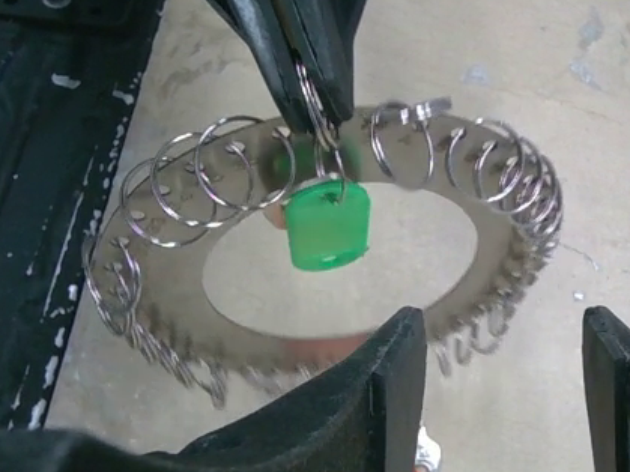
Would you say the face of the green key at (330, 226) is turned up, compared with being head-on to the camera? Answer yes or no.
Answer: No.
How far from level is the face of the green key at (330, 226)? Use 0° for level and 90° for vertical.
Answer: 69 deg.
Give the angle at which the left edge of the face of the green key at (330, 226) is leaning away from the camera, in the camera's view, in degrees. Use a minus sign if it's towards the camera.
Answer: -5
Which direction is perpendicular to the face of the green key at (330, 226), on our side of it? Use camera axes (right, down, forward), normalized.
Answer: x=0.06, y=0.64, z=-0.77
